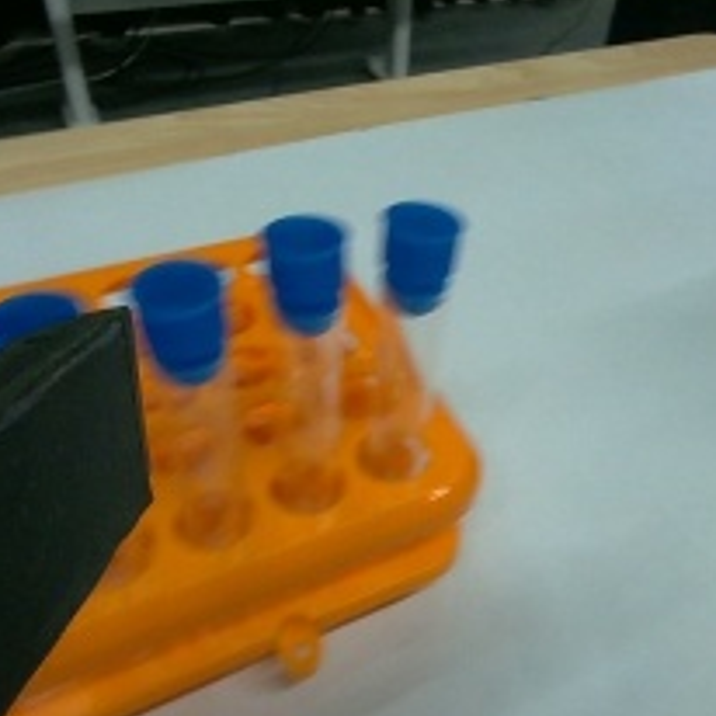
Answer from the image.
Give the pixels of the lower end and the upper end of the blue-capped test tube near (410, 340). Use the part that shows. (395, 479) and (424, 202)
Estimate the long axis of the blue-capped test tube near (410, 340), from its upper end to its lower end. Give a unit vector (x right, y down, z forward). (-0.03, 0.72, 0.70)
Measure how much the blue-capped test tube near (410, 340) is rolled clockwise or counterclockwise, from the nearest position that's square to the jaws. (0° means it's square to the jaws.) 6 degrees clockwise
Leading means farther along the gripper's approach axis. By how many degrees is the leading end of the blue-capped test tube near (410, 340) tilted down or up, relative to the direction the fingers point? 67 degrees down
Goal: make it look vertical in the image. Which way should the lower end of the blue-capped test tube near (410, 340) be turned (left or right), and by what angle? Turn it 6 degrees right
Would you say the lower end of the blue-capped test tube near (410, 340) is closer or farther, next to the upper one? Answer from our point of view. Farther
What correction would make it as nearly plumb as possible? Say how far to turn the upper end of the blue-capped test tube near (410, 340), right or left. Turn it 1 degree left
